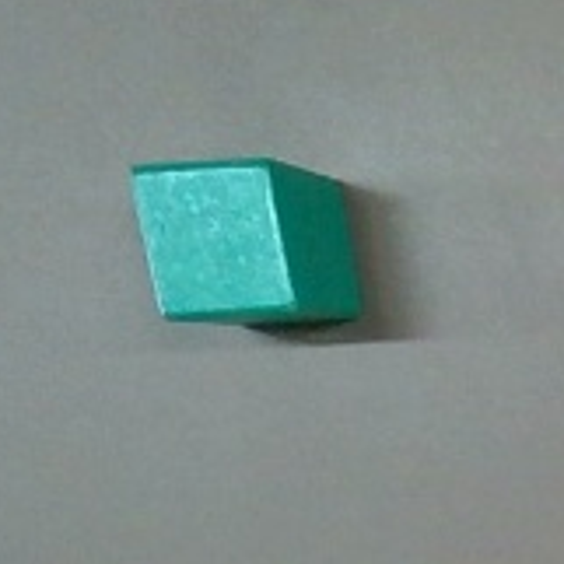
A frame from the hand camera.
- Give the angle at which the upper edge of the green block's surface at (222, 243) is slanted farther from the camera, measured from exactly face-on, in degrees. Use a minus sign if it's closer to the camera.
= 4
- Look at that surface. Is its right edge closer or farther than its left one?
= Closer
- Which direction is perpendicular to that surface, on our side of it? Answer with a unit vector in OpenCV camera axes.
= (-0.45, -0.05, -0.89)
